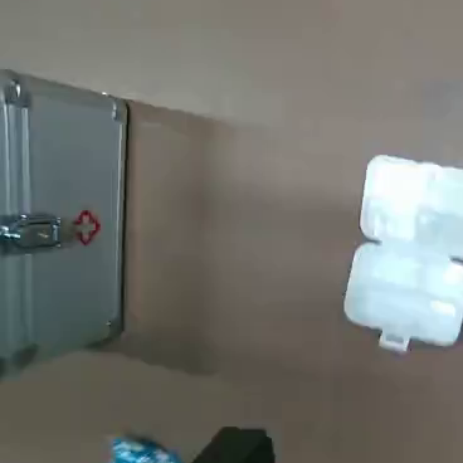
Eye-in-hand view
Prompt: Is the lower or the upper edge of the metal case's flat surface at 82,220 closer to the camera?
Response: upper

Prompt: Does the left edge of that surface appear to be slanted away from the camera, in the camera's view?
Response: no

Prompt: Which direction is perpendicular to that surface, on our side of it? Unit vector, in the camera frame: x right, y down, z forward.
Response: x=0.87, y=0.16, z=-0.47

